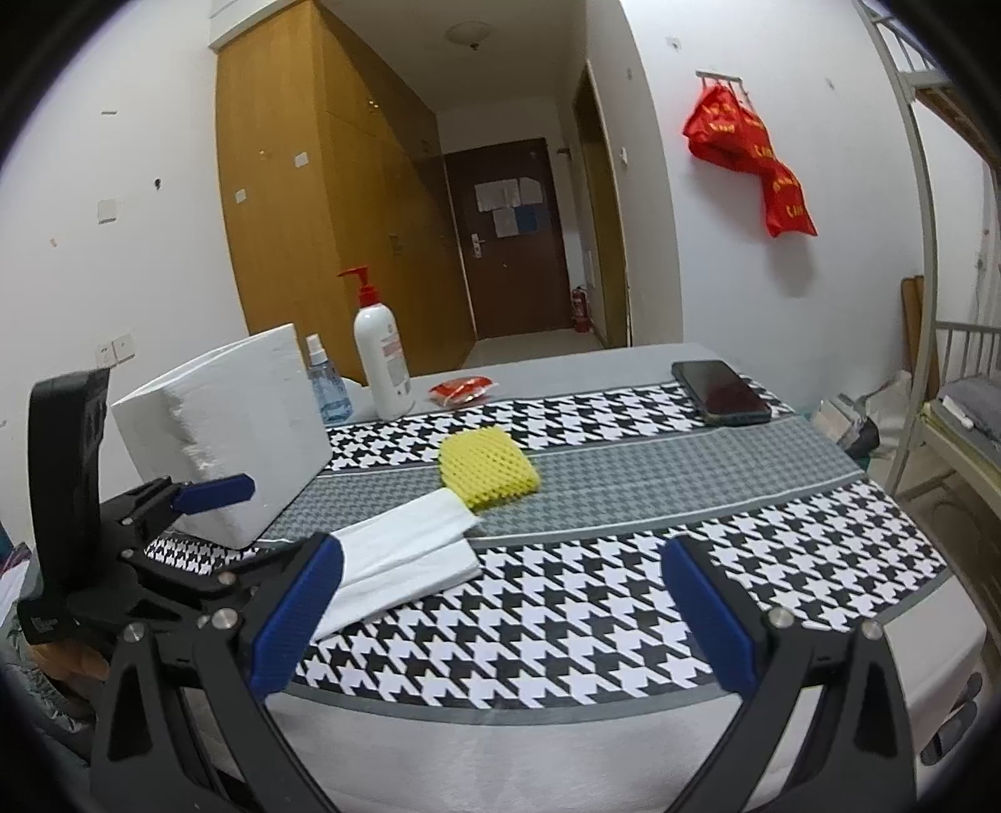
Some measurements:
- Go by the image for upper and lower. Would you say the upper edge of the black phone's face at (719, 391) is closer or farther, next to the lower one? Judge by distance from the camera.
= Farther
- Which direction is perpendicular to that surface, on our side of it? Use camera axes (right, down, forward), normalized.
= (-0.18, -0.90, -0.40)
